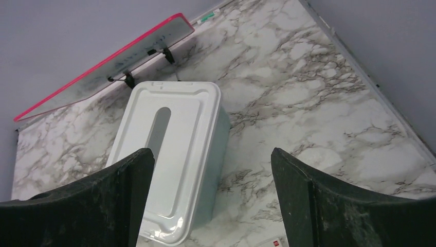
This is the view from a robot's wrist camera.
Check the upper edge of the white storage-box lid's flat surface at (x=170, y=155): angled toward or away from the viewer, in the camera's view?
Away
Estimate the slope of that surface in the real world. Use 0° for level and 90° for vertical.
0 degrees
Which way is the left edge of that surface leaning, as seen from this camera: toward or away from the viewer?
Away
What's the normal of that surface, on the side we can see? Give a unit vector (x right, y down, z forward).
x=-0.36, y=-0.34, z=-0.87
